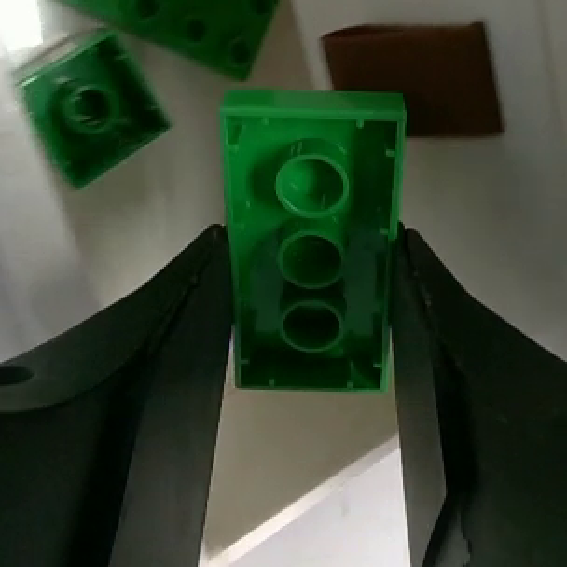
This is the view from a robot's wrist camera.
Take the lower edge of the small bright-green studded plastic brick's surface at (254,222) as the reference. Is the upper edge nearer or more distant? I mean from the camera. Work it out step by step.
Normal (right, down, forward): (-0.06, 0.53, -0.85)
Result: Nearer

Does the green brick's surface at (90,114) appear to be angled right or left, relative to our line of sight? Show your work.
Normal (right, down, forward): (0.51, 0.18, -0.84)
Result: Right

